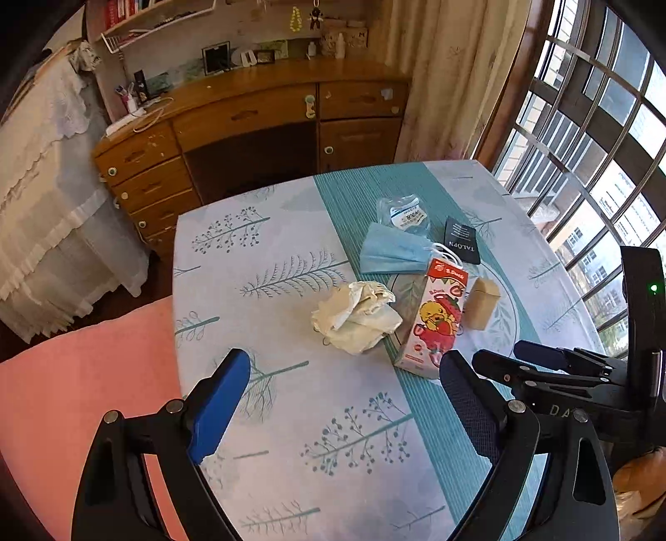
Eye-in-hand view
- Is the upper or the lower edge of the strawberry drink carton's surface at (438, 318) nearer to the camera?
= Lower.
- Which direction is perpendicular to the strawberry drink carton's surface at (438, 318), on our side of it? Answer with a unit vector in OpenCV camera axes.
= [0.02, -0.53, -0.85]
